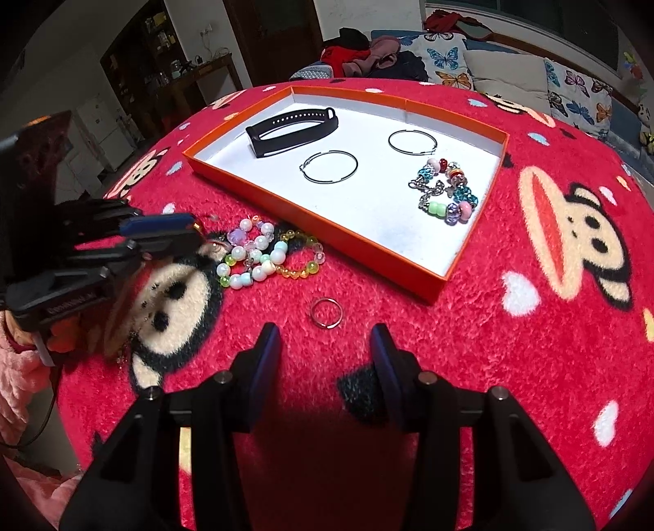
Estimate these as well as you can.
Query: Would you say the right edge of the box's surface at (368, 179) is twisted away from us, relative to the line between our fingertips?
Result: no
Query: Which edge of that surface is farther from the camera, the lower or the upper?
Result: upper
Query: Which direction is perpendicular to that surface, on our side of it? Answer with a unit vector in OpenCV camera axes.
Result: x=-0.17, y=-0.52, z=-0.84
